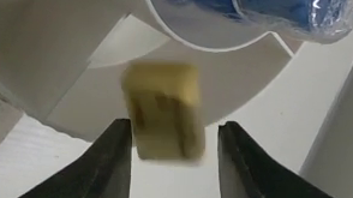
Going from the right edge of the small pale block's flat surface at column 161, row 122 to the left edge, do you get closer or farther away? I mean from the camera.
Farther away
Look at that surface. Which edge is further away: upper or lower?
Lower
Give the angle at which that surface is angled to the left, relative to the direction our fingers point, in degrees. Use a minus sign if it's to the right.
15
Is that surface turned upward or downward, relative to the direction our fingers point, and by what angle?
23 degrees up
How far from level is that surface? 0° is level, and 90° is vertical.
45 degrees
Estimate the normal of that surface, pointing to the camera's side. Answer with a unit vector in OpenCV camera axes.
[-0.24, 0.50, -0.83]
